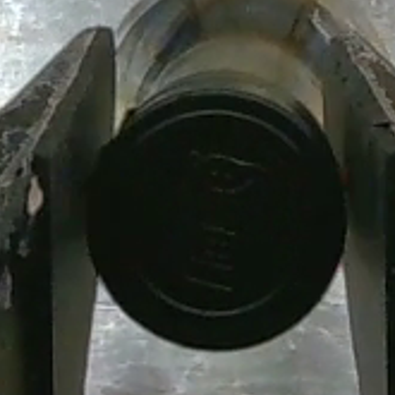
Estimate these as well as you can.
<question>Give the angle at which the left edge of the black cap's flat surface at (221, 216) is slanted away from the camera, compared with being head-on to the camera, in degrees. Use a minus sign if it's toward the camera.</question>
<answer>6</answer>
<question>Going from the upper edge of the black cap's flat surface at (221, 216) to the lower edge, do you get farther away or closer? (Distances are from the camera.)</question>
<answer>farther away</answer>
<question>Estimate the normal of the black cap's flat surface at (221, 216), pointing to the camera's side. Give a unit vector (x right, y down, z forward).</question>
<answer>x=-0.12, y=0.29, z=-0.95</answer>
